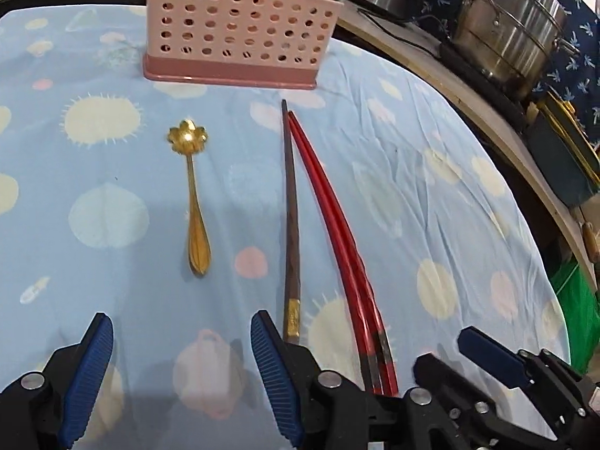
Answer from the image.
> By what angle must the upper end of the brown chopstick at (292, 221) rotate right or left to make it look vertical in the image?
turn it 1° right
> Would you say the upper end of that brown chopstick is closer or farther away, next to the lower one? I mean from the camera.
farther away
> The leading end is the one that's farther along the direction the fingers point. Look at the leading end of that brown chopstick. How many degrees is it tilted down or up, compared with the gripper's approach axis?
39° up
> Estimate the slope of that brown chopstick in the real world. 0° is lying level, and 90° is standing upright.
0°
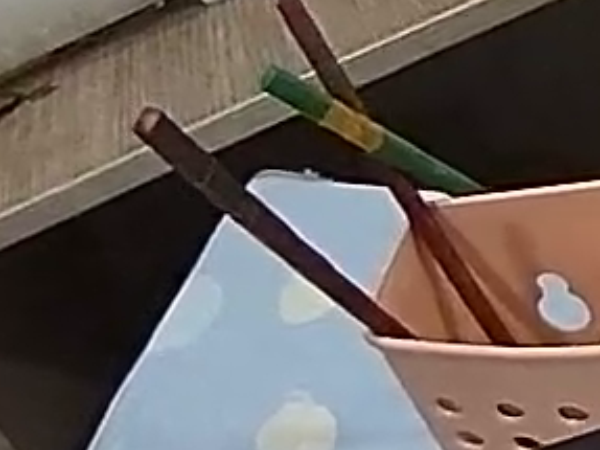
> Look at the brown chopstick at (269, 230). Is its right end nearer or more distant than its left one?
more distant
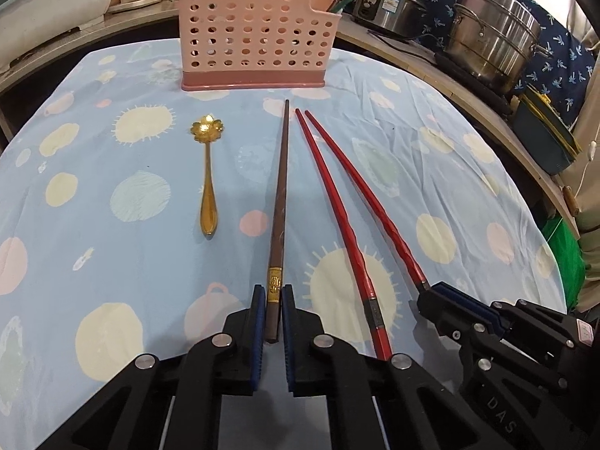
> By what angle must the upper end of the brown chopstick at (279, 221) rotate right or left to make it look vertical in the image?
turn it 4° left
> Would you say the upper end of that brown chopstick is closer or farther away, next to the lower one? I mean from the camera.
farther away
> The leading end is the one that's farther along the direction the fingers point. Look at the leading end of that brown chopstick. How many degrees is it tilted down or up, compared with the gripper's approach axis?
38° up
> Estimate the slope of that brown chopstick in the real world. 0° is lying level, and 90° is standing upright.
3°
